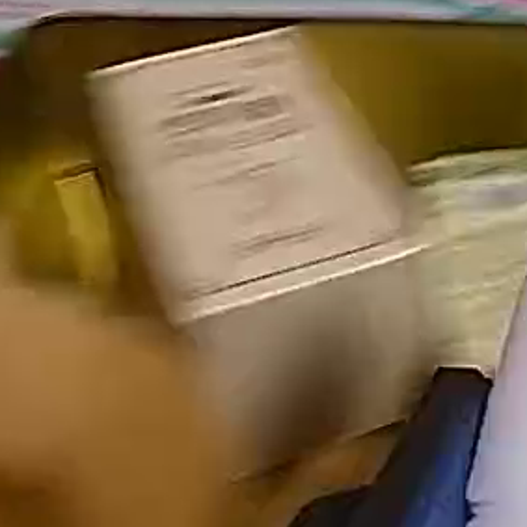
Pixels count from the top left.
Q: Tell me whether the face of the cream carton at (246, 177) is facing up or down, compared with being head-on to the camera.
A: Up.
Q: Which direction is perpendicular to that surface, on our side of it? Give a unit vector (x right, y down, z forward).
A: x=-0.09, y=-0.75, z=-0.65
